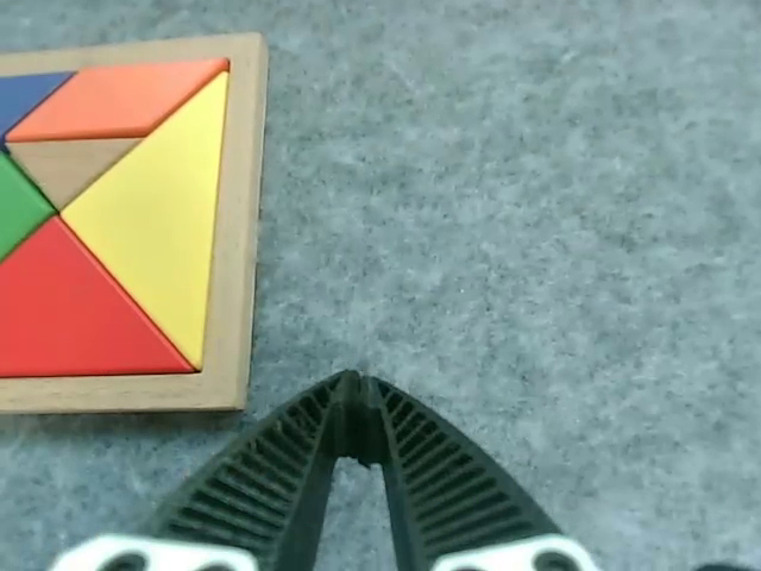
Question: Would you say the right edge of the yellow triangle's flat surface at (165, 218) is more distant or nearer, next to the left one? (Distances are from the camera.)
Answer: Nearer

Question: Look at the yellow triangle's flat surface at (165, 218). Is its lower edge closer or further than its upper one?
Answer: Closer

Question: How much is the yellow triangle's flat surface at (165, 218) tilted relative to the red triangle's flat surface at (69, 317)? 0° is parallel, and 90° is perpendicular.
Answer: 3°

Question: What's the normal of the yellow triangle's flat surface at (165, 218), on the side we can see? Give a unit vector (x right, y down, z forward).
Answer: [-0.09, -0.28, -0.96]

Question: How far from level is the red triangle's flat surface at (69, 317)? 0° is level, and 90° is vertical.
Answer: 1°

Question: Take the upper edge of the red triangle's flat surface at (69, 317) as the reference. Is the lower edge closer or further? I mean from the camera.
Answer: Closer

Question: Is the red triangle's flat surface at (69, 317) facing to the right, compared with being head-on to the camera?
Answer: Nope

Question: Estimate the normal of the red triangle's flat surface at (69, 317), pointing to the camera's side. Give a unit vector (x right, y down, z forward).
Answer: [-0.12, -0.25, -0.96]

